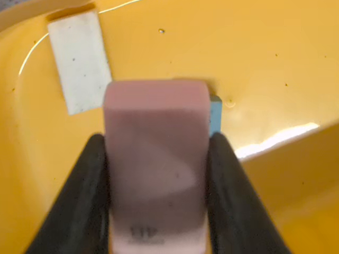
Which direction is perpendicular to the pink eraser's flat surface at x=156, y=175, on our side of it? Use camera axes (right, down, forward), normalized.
[0.11, 0.59, -0.80]
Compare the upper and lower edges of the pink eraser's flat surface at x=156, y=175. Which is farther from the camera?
Lower.
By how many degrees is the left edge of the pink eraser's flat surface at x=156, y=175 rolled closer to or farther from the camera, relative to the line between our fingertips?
Closer by 5 deg.
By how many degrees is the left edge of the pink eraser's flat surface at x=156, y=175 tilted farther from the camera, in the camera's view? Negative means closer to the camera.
-6
